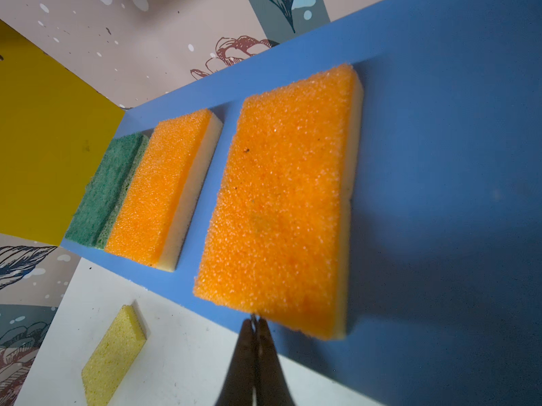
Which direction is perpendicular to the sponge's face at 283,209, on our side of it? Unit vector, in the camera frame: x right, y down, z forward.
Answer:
x=-0.48, y=-0.36, z=-0.80
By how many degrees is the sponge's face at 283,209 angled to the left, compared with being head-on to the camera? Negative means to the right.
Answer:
28
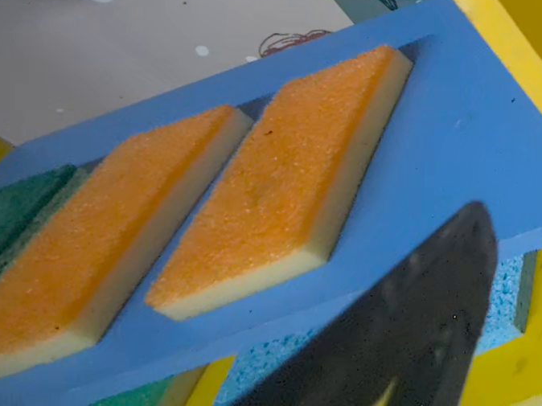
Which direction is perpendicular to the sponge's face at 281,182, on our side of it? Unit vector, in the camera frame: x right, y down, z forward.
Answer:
x=-0.67, y=-0.55, z=-0.50
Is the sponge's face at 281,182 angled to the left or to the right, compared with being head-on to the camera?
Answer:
left
